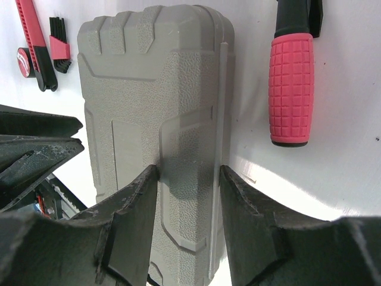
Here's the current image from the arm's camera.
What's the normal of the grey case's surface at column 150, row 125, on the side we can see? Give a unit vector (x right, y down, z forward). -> [-0.59, 0.24, -0.77]
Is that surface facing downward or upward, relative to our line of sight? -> downward
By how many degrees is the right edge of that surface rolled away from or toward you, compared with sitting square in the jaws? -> 37° toward me
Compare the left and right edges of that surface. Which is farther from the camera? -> the left edge
